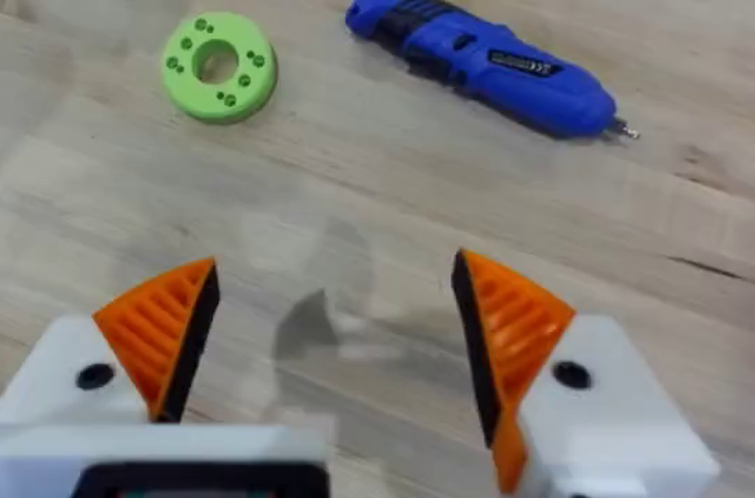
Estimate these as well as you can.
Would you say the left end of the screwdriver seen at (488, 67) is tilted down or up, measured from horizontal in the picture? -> Up
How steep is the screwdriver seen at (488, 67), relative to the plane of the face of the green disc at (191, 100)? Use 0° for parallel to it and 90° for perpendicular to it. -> 3°
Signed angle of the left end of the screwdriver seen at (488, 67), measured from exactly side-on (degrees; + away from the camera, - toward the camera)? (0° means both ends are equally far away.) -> 3
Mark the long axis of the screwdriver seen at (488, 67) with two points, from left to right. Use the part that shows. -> (349, 8) and (640, 133)
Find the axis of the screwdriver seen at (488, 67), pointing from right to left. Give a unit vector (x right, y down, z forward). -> [-0.88, -0.46, 0.07]
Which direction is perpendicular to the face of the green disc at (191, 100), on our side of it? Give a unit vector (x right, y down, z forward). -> [0.03, -0.11, -0.99]
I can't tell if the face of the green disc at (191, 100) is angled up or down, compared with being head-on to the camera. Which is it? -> Up
